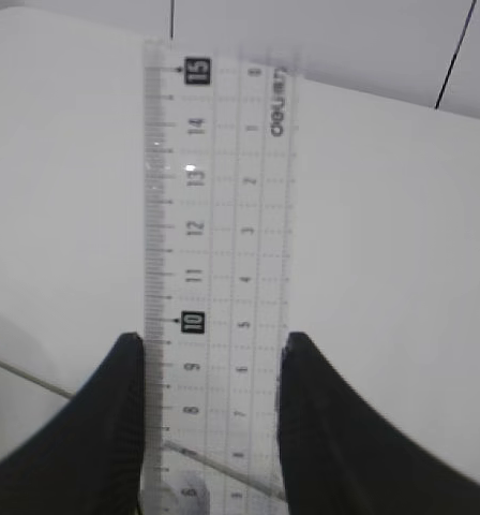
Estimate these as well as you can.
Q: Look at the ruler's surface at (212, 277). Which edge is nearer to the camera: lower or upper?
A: Upper.
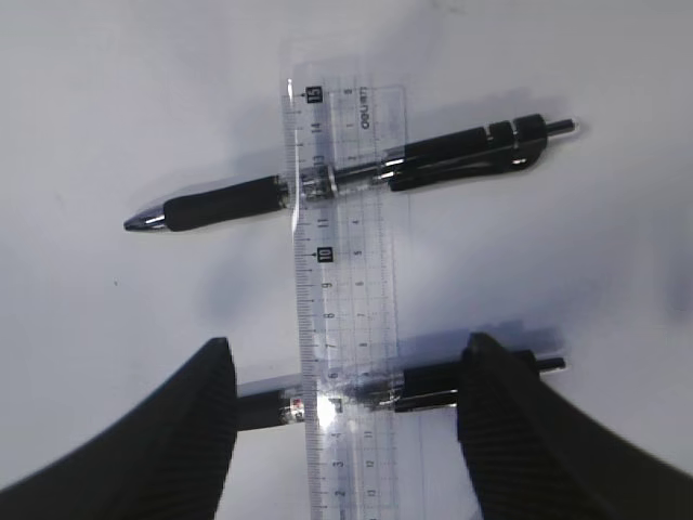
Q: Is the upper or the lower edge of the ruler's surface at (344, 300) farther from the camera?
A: Lower.
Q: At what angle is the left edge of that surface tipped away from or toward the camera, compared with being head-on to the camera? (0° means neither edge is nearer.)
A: 7 deg away.
